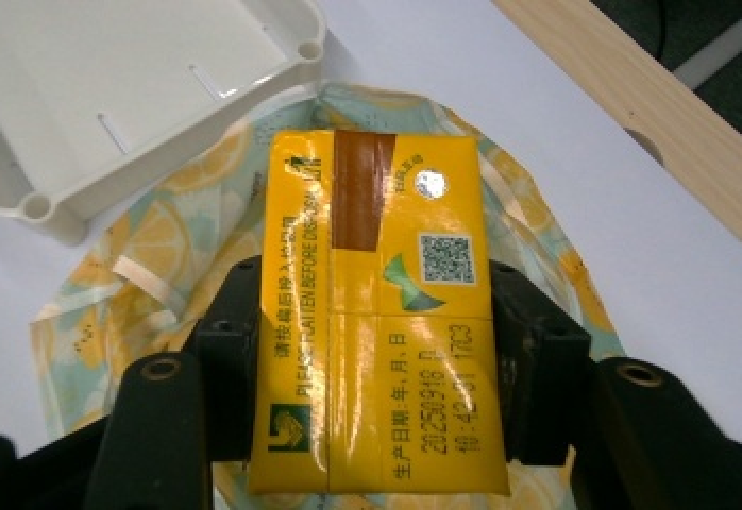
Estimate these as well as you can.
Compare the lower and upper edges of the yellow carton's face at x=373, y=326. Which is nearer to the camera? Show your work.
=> Normal (right, down, forward): (0.12, -0.31, -0.94)
Result: lower
